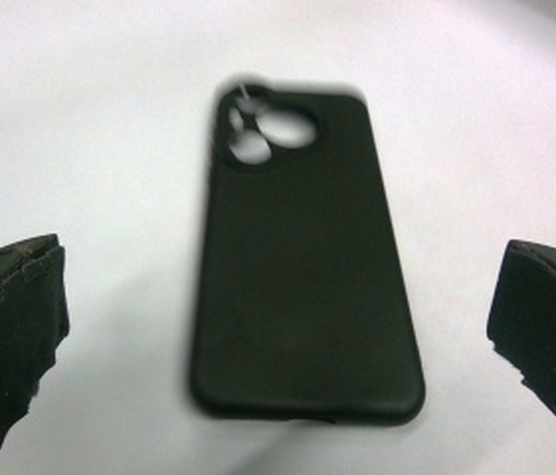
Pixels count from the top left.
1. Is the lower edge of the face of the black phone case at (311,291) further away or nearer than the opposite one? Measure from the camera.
Nearer
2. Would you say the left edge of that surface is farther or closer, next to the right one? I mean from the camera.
Closer
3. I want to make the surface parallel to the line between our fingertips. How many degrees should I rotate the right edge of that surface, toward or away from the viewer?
Turn it toward the viewer by 2°
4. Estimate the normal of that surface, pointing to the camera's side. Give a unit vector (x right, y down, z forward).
x=0.10, y=-0.58, z=-0.81
